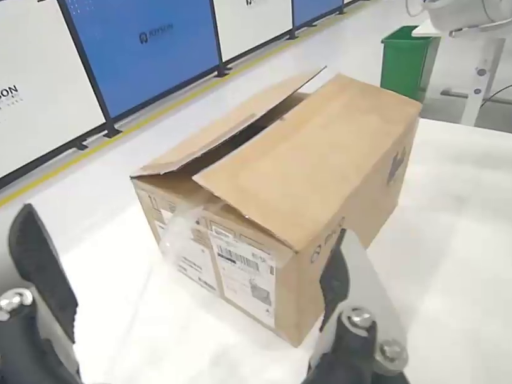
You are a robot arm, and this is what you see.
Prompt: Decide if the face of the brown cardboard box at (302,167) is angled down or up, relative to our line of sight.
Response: up

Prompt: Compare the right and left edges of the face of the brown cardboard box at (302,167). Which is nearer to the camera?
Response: left

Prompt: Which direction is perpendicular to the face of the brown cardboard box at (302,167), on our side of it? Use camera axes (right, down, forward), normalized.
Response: x=0.10, y=-0.71, z=-0.70

